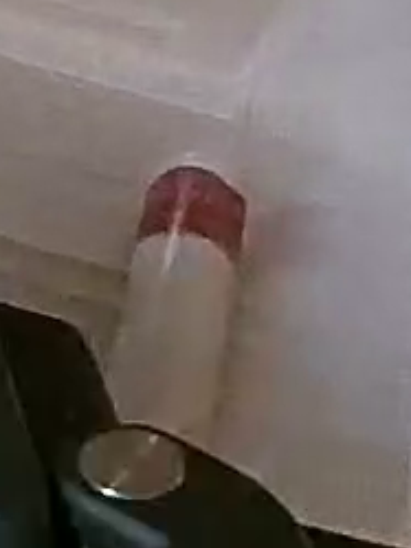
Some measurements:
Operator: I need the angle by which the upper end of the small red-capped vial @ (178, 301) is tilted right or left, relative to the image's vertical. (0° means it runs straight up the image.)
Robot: 10° right.
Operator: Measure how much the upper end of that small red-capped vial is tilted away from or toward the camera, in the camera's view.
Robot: 27° away from the camera.
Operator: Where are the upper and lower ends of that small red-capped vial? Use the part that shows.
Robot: (200, 165) and (153, 436)
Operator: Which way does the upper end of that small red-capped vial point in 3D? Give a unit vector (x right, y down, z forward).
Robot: [0.12, -0.87, 0.47]
